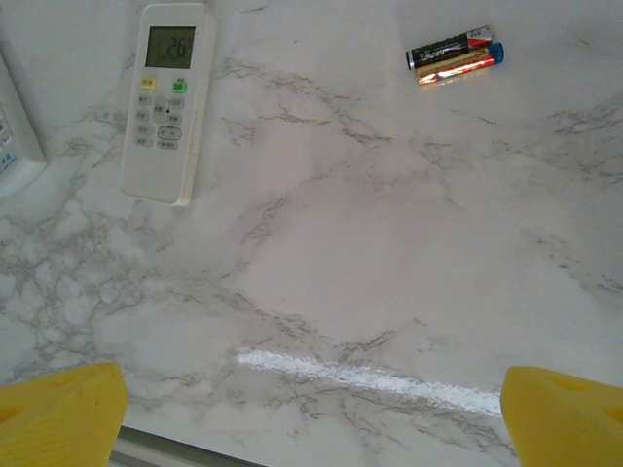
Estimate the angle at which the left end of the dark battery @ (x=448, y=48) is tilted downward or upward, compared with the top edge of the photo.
18 deg downward.
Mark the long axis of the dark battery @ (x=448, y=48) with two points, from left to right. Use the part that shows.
(x=407, y=61) and (x=492, y=34)
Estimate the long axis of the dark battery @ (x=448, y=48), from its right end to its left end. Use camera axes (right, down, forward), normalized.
(-0.92, 0.17, 0.35)
